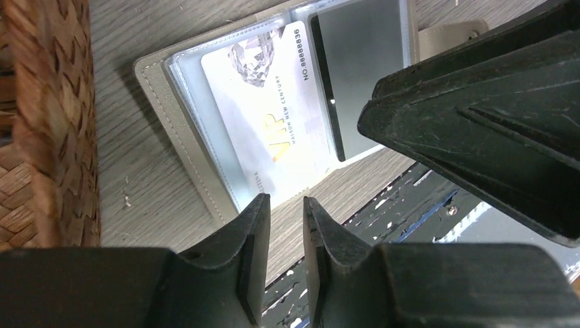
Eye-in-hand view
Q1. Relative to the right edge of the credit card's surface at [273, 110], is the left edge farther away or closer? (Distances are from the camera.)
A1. closer

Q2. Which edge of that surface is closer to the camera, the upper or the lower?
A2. upper

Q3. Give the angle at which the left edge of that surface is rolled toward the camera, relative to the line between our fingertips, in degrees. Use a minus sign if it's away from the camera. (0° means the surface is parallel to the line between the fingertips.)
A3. 26

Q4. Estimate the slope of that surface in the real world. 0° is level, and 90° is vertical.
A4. 2°

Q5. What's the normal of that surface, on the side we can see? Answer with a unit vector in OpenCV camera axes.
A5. (0.44, 0.41, -0.80)

